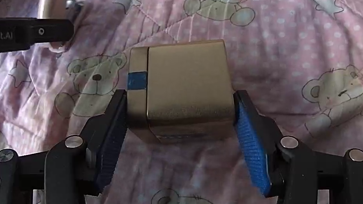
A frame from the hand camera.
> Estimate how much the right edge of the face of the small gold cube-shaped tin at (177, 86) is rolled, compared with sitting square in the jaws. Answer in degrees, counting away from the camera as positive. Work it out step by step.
Normal (right, down, forward): [-0.08, -0.34, -0.94]
Line between the fingertips: [1.00, 0.00, 0.02]
Result: -5
